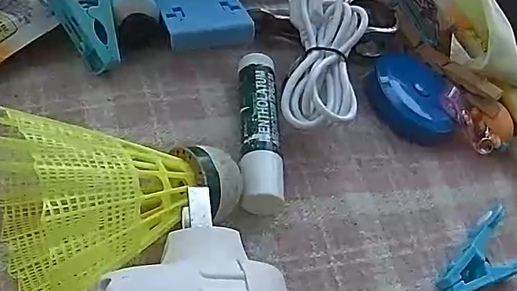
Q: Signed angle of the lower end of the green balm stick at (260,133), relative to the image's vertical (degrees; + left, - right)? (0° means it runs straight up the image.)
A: -3
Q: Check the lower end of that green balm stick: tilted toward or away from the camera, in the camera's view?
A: toward
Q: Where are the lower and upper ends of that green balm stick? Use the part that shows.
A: (264,215) and (254,52)
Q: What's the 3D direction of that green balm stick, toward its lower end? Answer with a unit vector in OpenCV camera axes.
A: [0.03, 0.81, -0.58]
